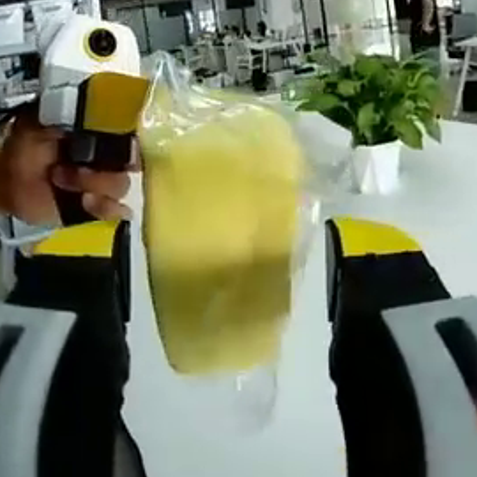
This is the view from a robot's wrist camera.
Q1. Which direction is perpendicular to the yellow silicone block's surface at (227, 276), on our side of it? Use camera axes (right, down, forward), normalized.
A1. (0.12, 0.48, -0.87)

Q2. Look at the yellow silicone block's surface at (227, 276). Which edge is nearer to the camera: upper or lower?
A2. upper

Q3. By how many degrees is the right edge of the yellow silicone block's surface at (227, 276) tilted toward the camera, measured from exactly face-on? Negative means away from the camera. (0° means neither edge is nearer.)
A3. -6

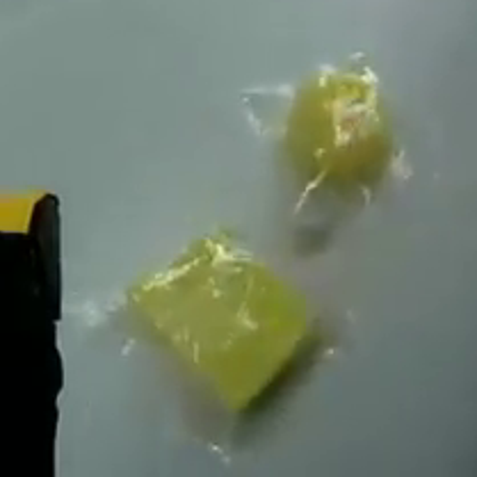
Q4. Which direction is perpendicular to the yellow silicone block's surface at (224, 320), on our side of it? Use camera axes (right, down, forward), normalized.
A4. (0.08, -0.34, -0.94)

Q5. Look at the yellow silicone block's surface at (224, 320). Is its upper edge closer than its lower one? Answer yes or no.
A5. no

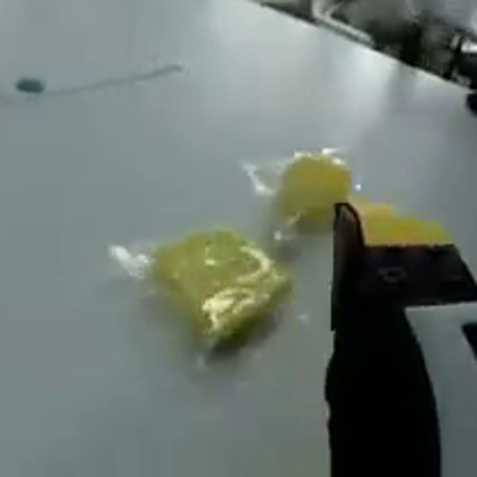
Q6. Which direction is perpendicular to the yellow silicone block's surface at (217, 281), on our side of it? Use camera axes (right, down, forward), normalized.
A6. (0.26, -0.65, -0.71)

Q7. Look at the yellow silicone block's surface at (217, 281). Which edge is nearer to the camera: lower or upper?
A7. lower

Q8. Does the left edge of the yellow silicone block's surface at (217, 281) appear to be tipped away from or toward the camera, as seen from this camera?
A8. toward

